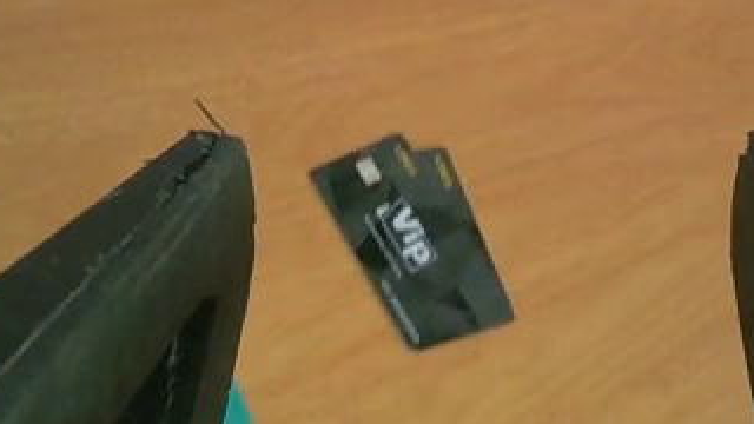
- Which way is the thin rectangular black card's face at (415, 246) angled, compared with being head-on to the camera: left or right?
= right
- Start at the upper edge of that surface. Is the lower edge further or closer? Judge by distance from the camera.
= closer
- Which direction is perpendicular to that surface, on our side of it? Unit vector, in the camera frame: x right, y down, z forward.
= [0.37, -0.45, -0.81]
